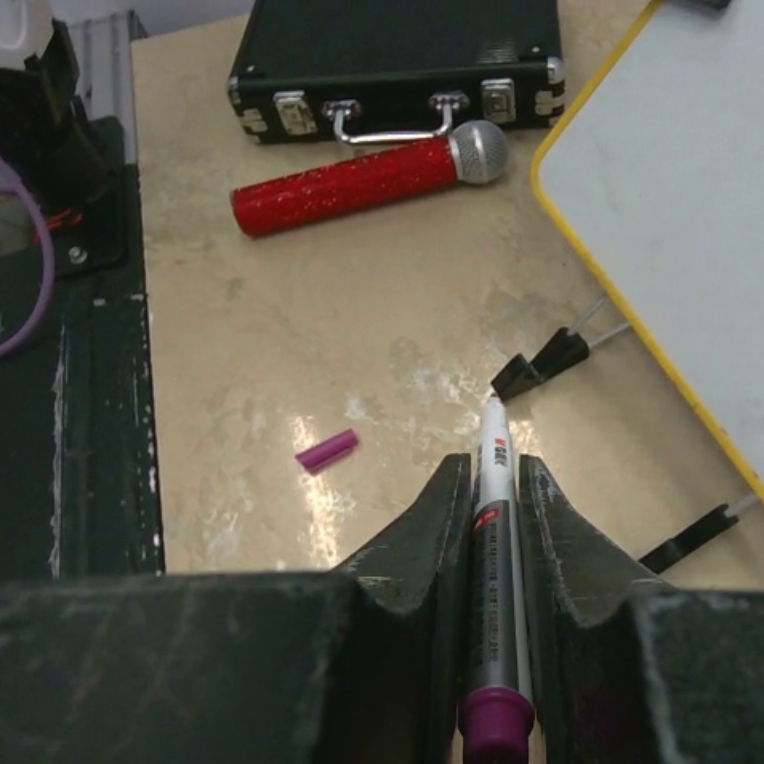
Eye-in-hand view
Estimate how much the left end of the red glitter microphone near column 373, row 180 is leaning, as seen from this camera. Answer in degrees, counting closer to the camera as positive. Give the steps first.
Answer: Ends: left column 234, row 215; right column 507, row 147
Axis, right to left (right, down, forward): [-0.96, 0.26, 0.14]
Result: -4
